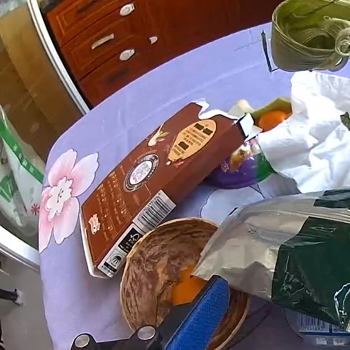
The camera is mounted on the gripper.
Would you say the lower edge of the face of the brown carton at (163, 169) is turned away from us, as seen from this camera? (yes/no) No.
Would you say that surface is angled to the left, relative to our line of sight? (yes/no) Yes.
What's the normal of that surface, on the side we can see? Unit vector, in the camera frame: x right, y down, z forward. (-0.56, -0.64, -0.53)
